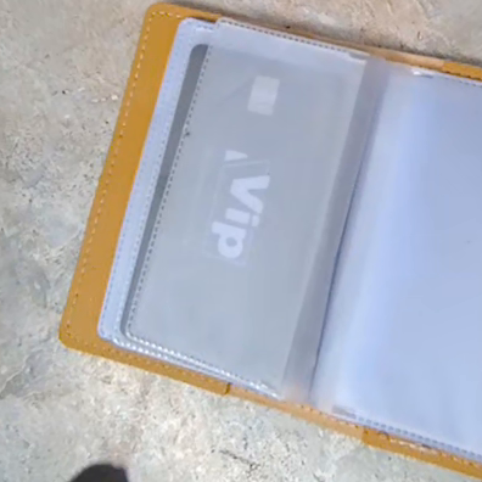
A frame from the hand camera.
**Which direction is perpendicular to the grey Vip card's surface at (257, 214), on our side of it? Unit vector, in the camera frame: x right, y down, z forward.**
[-0.45, -0.01, -0.89]

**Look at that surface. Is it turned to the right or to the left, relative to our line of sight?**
To the left.

